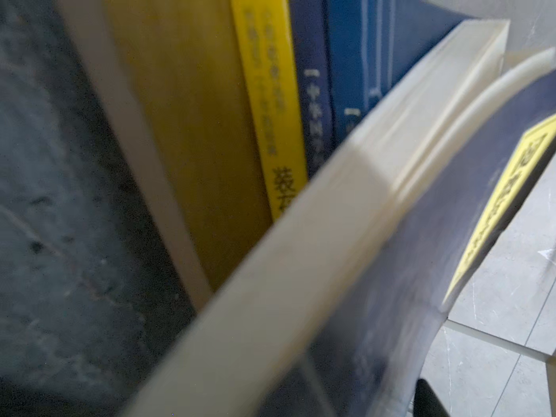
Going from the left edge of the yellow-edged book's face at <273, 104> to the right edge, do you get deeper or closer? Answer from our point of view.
Closer.
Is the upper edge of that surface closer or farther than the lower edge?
Closer.
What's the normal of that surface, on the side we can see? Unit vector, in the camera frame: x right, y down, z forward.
[-0.50, 0.43, -0.75]
